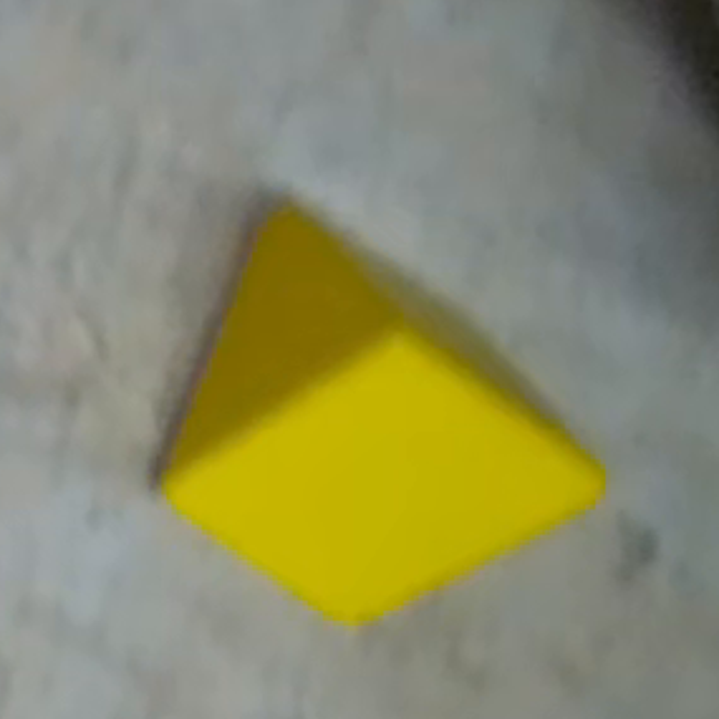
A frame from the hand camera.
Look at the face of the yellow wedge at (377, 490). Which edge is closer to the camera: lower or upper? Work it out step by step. Normal (right, down, forward): x=0.34, y=0.51, z=-0.79
Result: the upper edge
